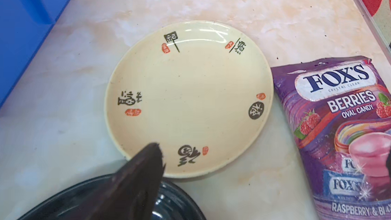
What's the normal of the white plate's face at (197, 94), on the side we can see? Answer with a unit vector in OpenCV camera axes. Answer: (-0.05, -0.42, -0.91)
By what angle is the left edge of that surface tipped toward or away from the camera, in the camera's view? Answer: away from the camera by 3°
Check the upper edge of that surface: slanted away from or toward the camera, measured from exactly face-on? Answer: away from the camera
